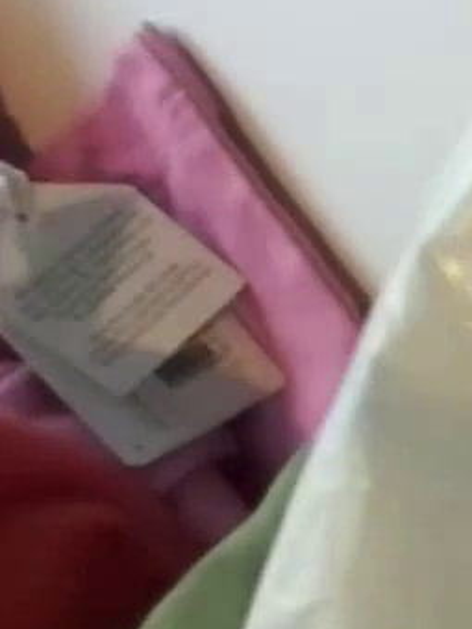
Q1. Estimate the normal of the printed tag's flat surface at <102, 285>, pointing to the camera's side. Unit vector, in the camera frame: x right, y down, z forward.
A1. [-0.07, -0.12, -0.99]

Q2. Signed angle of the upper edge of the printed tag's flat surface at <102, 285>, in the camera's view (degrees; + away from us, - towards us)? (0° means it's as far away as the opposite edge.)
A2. 7

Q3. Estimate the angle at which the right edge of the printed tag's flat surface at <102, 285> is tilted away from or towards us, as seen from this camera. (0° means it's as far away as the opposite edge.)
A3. 8 degrees towards

